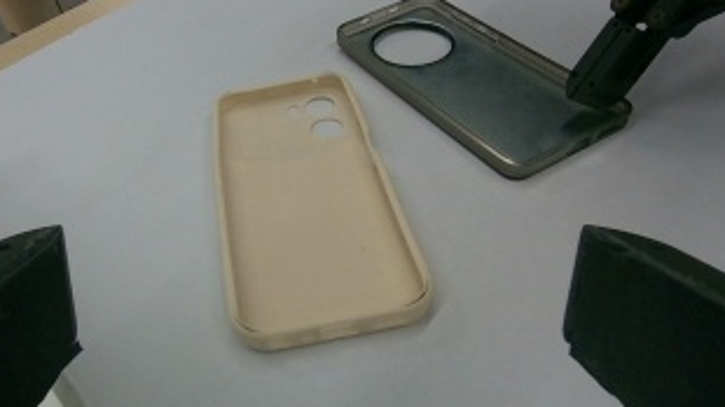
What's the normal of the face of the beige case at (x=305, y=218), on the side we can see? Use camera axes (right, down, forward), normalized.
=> (-0.01, -0.69, -0.72)
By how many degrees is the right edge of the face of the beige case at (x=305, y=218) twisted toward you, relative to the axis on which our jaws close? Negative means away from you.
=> 7
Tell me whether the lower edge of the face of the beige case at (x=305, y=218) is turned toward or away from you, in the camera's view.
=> toward
